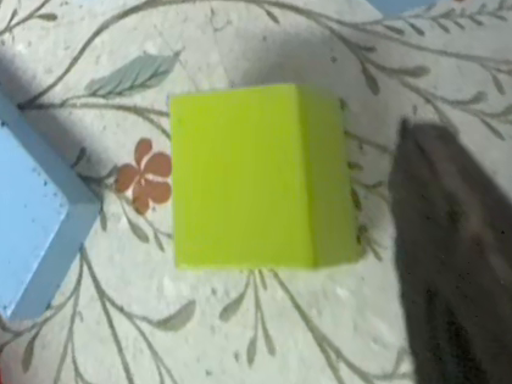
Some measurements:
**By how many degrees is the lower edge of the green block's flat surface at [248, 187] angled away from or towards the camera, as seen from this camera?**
0 degrees

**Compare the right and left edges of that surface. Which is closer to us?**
right

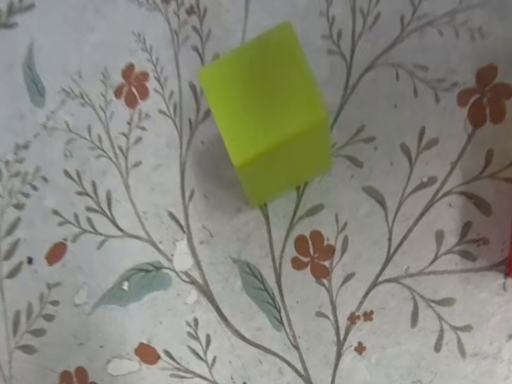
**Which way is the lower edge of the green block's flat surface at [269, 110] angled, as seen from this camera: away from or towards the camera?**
towards

